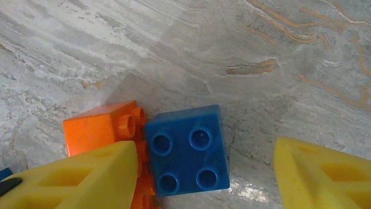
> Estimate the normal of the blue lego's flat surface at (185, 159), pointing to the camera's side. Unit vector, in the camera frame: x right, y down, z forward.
[-0.15, 0.13, -0.98]
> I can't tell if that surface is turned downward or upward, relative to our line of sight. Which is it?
Down.
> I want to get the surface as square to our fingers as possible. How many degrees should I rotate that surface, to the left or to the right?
Turn it right by 5 degrees.
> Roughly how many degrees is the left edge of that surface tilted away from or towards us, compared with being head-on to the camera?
Away by 9 degrees.
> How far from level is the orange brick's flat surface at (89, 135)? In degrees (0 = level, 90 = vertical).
3 degrees.
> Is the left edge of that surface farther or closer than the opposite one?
Farther.
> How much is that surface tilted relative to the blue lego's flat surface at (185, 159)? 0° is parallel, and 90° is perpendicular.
2 degrees.
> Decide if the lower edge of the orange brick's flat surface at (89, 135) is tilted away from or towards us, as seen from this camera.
Away.
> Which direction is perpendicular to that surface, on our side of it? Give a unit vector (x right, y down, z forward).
[-0.12, 0.14, -0.98]
